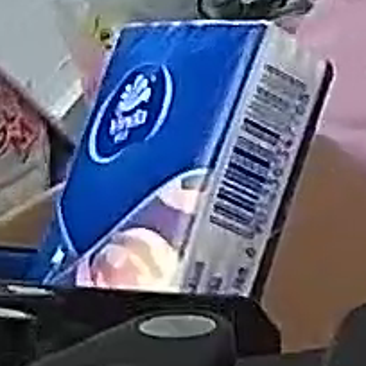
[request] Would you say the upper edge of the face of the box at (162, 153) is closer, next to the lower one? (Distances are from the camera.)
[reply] No.
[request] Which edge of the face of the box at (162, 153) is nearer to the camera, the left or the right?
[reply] Right.
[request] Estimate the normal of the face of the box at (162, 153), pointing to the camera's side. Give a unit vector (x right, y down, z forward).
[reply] x=-0.70, y=-0.41, z=-0.58
